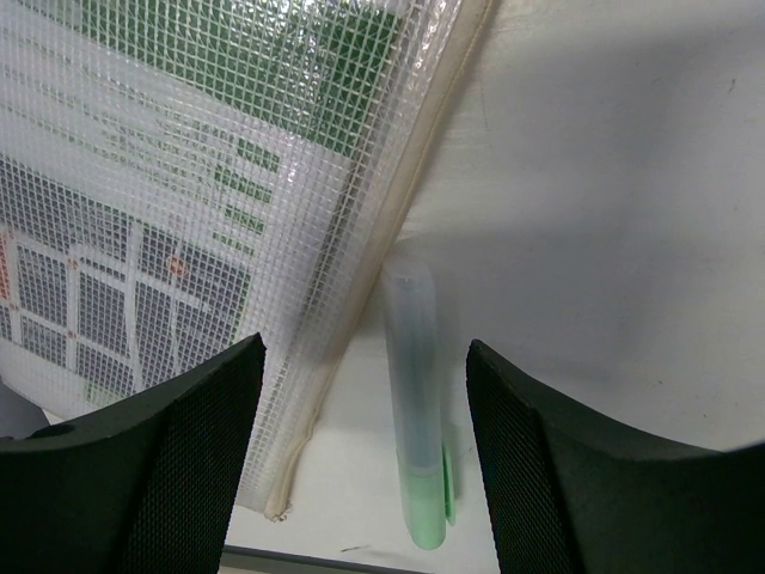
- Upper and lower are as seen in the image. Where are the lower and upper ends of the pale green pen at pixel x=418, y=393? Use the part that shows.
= x=432, y=549 and x=405, y=255
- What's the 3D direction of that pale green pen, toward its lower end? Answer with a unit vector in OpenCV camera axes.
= (0.11, 0.92, 0.38)
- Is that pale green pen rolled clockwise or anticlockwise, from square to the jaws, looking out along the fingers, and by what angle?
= 7 degrees anticlockwise
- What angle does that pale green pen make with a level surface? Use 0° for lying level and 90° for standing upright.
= 2 degrees
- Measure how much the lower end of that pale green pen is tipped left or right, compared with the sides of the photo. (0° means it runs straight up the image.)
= 5 degrees right
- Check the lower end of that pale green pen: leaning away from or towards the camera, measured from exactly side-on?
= away
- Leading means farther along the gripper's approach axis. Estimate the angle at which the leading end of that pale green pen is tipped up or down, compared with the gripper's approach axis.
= 62 degrees up
